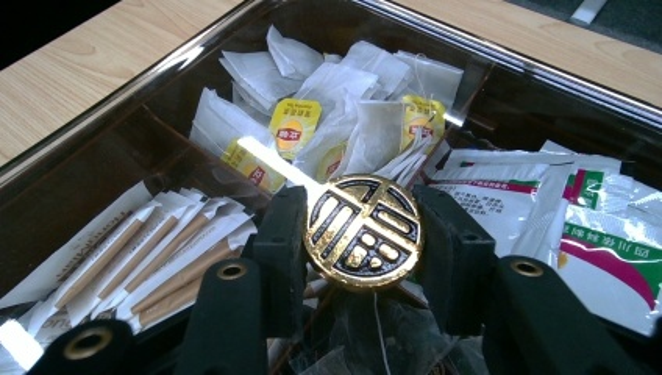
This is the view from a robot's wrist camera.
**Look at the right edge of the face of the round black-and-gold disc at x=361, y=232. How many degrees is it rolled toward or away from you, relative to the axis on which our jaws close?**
Toward by 4°

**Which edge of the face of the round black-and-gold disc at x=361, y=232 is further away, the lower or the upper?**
Upper

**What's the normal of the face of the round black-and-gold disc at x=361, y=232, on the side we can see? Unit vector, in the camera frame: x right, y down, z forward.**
[-0.07, -0.60, -0.80]

